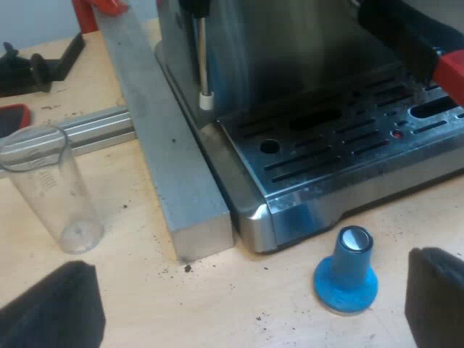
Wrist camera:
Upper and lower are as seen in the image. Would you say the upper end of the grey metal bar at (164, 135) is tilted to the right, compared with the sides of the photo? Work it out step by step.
Ends: upper (109, 2); lower (213, 254)
Result: No.

